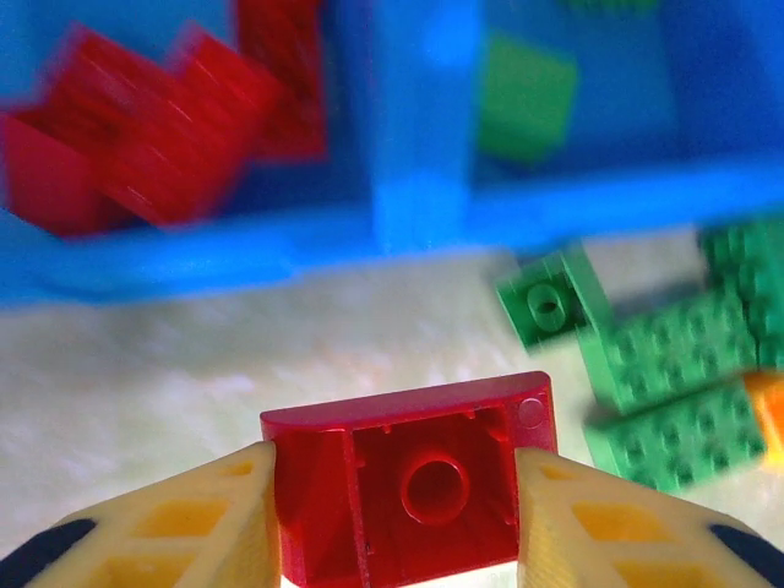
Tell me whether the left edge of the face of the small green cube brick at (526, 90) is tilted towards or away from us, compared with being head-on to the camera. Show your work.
Normal (right, down, forward): x=0.10, y=-0.06, z=-0.99
Result: towards
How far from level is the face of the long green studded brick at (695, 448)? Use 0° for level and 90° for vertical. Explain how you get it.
Normal (right, down, forward): x=0.05, y=-0.15, z=-0.99
Up: x=0.09, y=-0.07, z=-0.99
Result: 5°
